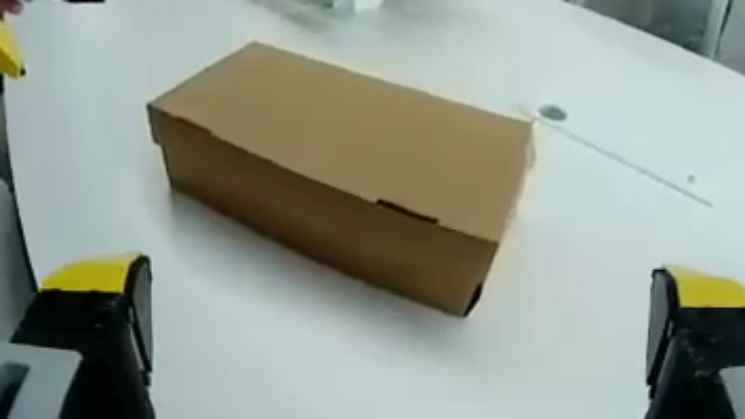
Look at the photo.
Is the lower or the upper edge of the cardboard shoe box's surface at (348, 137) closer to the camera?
The lower edge
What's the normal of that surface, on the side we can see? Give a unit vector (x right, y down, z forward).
(0.07, -0.70, -0.71)
